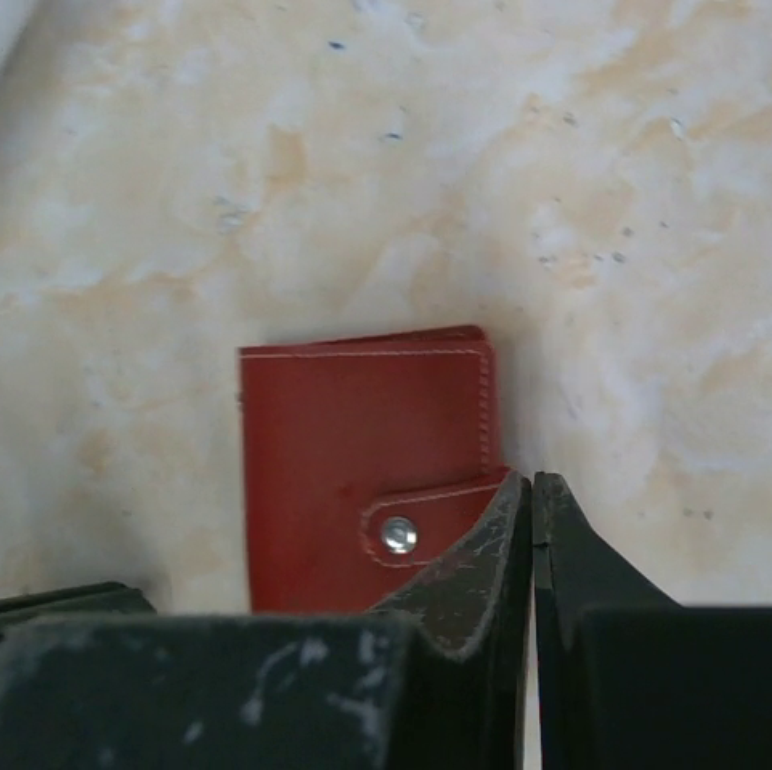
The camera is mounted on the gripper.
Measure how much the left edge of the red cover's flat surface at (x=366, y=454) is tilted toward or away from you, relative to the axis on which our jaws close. Away by 10°
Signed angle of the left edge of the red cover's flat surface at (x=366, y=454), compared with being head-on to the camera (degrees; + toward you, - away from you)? -25
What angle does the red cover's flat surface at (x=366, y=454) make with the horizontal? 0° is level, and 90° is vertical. 1°
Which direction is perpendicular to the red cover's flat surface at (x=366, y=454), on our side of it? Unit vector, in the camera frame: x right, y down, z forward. (-0.39, -0.01, -0.92)
